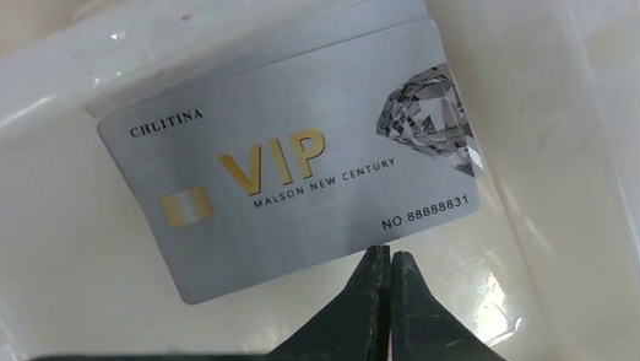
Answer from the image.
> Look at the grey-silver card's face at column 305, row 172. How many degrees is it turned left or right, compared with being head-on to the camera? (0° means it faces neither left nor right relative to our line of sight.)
3° left
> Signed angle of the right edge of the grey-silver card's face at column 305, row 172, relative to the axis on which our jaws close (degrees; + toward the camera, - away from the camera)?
-6
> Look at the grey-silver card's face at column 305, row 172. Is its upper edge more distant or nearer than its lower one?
nearer
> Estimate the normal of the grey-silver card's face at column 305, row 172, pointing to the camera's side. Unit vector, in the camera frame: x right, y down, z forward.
(-0.02, 0.23, -0.97)
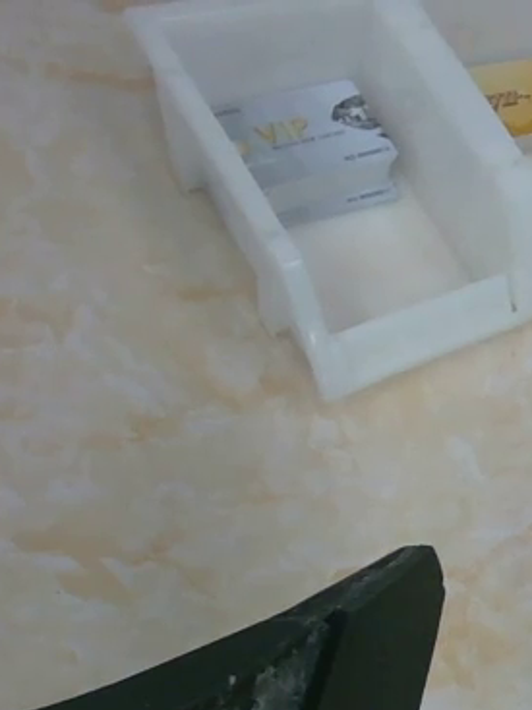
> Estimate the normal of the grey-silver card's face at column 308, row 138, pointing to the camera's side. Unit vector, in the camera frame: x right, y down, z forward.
(-0.01, -0.39, -0.92)
